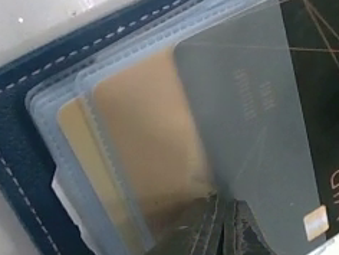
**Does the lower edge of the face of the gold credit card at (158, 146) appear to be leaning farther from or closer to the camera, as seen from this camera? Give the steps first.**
Normal (right, down, forward): x=0.39, y=0.36, z=-0.85
Result: Farther.

